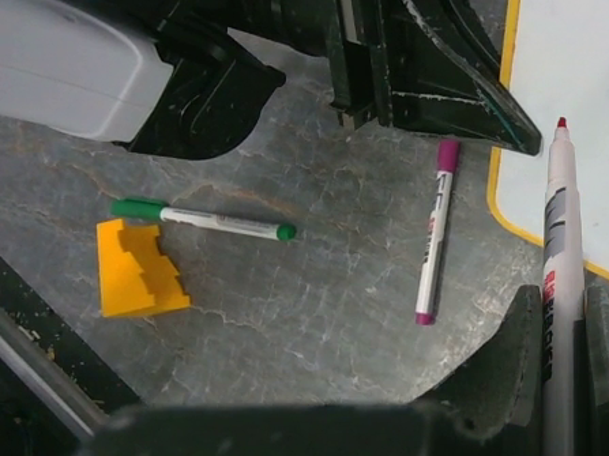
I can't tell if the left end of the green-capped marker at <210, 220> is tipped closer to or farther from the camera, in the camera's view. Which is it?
farther

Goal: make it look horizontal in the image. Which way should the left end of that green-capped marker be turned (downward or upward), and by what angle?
turn it 10 deg down

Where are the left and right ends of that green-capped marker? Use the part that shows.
<112, 203> and <295, 235>

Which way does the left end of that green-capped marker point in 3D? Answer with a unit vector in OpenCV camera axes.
[-0.81, -0.15, 0.56]

